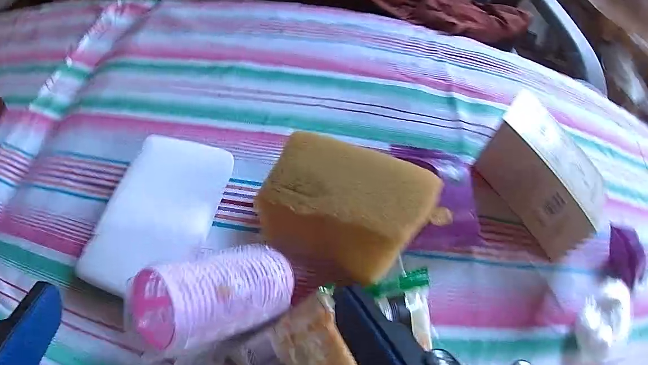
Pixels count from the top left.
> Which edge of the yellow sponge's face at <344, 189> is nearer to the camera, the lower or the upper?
lower
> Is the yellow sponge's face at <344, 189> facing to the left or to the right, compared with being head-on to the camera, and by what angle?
1° left
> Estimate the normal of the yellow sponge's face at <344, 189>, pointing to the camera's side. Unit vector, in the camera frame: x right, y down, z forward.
(-0.07, -0.57, -0.82)
